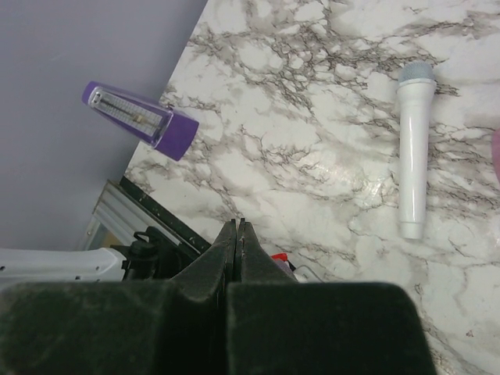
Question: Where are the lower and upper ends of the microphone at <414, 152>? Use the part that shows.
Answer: <410, 238> and <417, 61>

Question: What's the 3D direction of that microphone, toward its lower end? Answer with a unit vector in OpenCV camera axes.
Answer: x=-0.08, y=0.99, z=-0.08

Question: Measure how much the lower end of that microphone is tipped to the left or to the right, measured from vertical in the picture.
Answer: 2 degrees to the left.

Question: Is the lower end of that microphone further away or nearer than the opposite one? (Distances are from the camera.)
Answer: Nearer.

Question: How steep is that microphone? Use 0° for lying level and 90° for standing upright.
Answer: 4 degrees.

